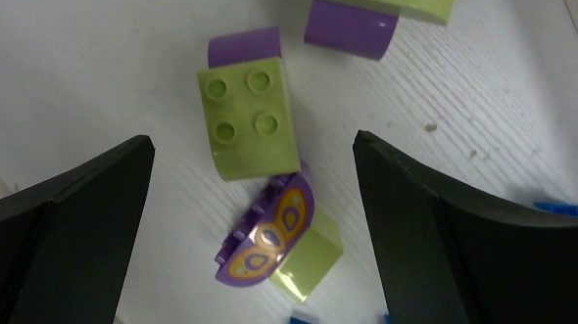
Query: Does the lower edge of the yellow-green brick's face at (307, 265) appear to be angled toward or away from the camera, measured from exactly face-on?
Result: away
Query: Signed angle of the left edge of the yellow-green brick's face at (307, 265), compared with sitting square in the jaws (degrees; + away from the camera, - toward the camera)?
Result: 4
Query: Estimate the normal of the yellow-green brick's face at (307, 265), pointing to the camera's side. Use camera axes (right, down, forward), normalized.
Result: (-0.02, 0.23, -0.97)
